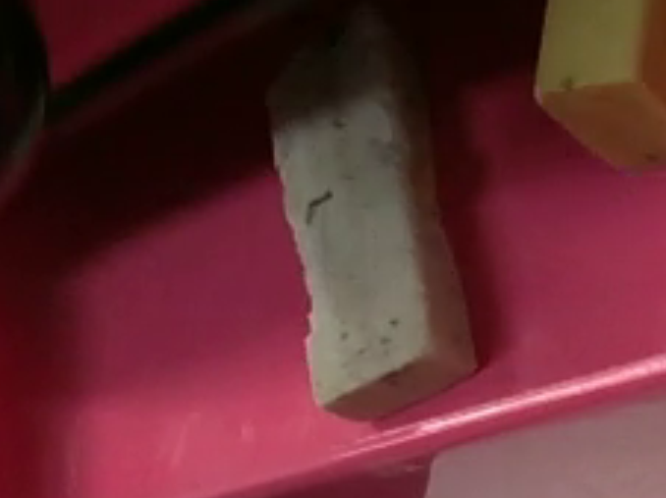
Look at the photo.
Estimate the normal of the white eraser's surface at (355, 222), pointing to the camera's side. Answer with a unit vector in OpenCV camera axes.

[-0.55, -0.27, -0.79]

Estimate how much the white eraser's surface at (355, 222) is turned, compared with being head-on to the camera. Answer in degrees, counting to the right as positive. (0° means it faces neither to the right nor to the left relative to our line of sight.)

-34

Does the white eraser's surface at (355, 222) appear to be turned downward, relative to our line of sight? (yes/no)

No

